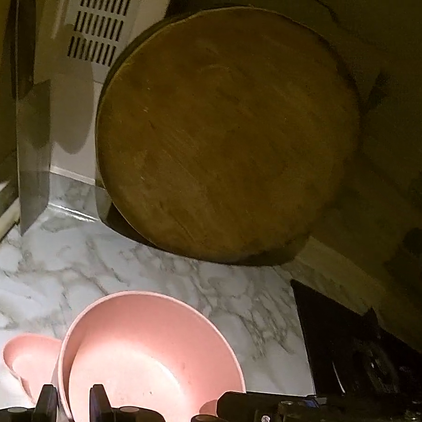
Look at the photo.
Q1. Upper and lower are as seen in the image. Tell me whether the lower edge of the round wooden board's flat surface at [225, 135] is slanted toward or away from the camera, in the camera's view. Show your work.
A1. Normal (right, down, forward): (0.26, 0.59, -0.77)
Result: Away from the camera.

